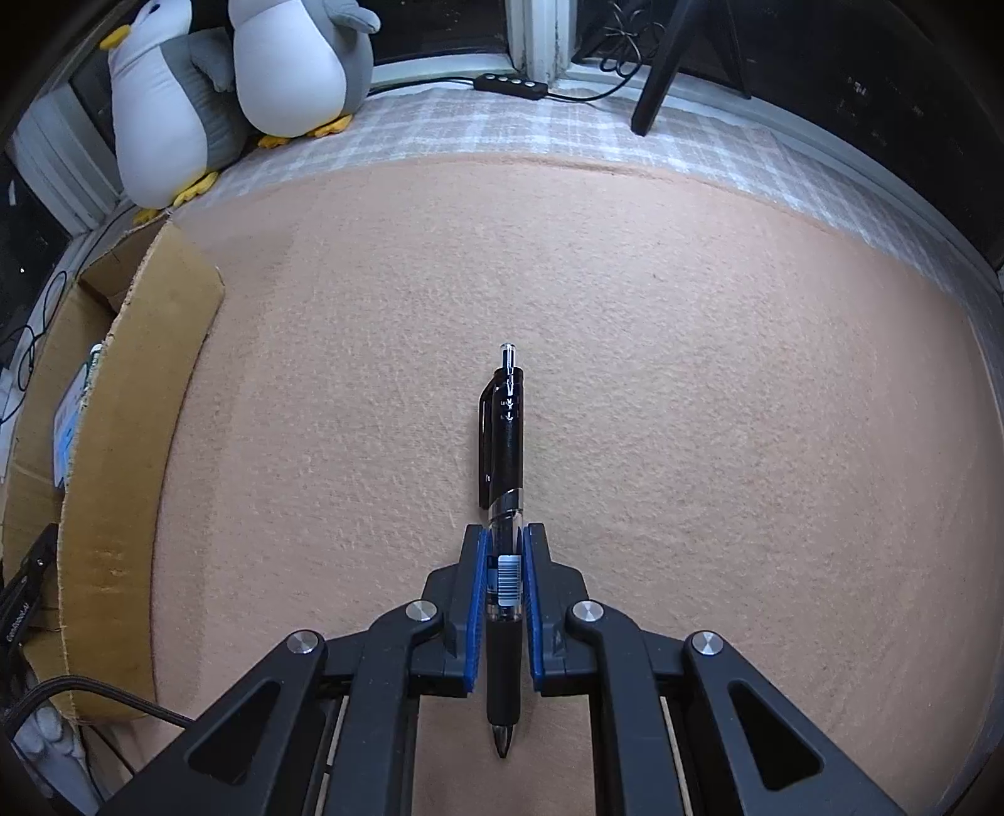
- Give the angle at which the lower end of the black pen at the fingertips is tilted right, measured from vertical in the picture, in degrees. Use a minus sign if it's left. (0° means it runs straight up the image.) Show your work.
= Ends: lower (x=505, y=757); upper (x=501, y=343)
Result: 1
